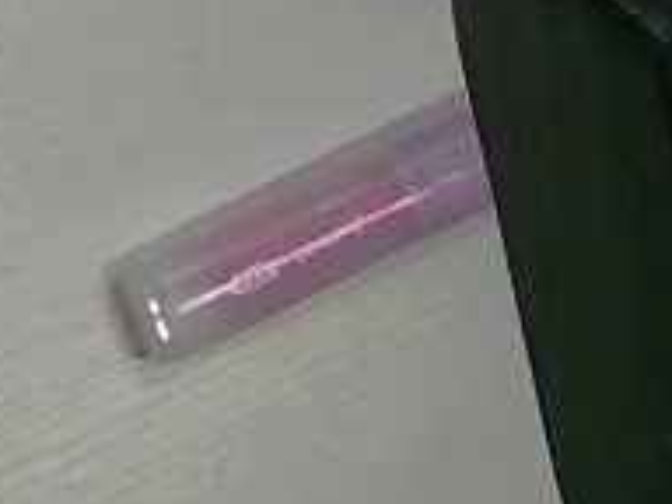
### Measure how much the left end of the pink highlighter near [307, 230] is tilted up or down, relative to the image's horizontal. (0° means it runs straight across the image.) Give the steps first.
Ends: left [126, 321]; right [487, 138]
Result: 27 degrees down

